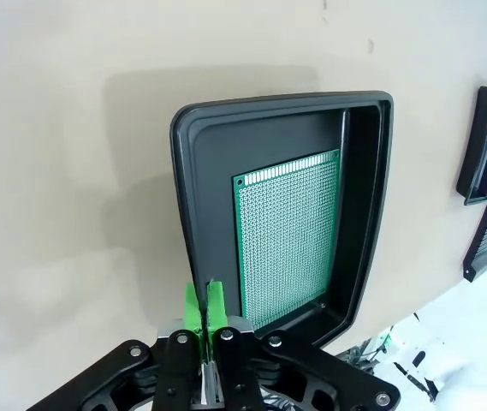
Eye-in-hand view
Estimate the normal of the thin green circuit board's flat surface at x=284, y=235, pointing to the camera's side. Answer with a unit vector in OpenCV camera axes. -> x=0.53, y=0.35, z=-0.77
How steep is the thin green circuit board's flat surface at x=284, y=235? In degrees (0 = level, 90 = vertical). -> 5 degrees.
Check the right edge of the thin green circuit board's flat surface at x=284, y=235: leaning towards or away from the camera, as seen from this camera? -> Away.
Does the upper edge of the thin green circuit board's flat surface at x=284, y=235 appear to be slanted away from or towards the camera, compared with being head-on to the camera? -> Towards.
